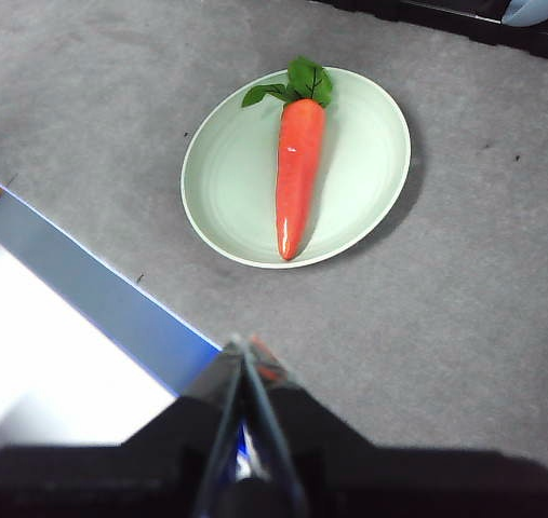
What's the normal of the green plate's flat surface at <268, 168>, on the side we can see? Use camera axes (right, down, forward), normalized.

[-0.27, -0.40, -0.88]

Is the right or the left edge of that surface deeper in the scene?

the left edge

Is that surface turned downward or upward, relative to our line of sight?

upward

